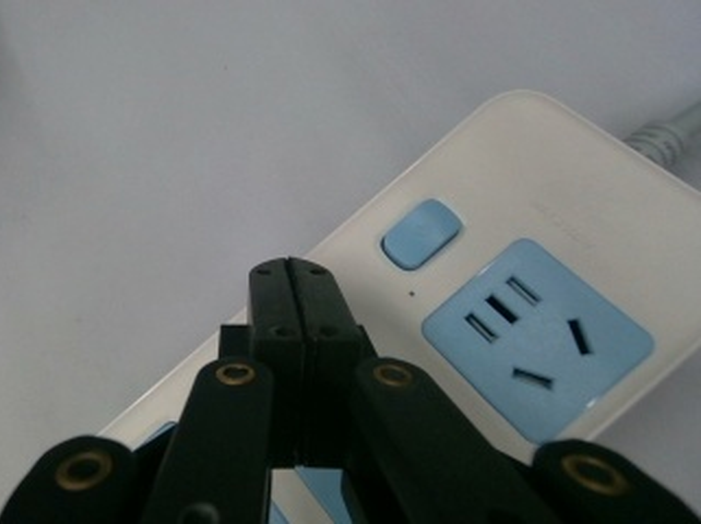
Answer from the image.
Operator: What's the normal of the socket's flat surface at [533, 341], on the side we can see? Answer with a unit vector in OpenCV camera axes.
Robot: x=-0.02, y=-0.30, z=-0.95
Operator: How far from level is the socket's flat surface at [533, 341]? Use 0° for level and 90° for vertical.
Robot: 1 degree.
